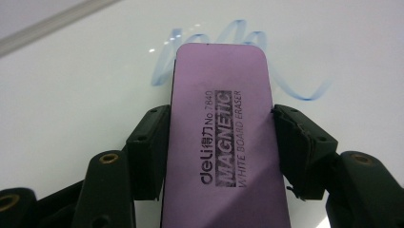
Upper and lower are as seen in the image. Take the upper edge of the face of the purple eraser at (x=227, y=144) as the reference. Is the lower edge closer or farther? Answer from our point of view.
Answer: Closer.
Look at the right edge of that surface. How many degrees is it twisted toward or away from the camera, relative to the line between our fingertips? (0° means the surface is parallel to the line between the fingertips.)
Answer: 2° away.
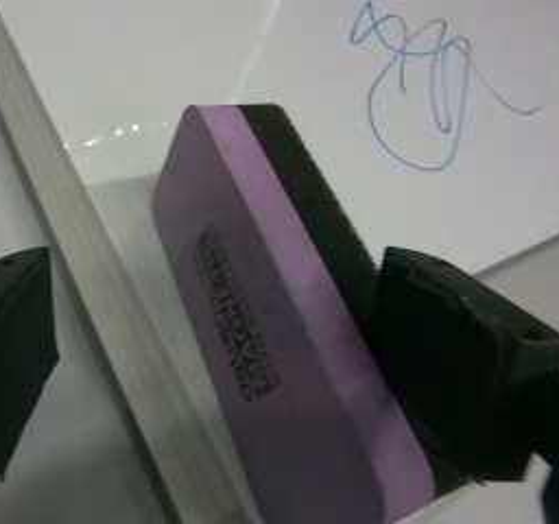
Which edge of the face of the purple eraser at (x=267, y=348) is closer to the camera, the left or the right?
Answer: Right.
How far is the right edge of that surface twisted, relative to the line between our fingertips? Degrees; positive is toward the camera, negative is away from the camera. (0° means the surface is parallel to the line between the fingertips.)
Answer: 63
